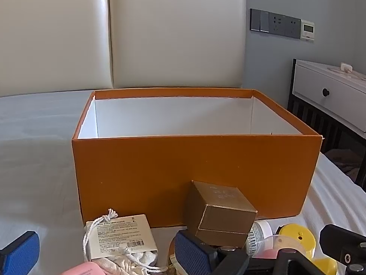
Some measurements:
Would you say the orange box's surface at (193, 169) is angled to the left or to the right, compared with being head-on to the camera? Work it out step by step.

Normal (right, down, forward): [0.19, 0.42, -0.89]
Result: to the right

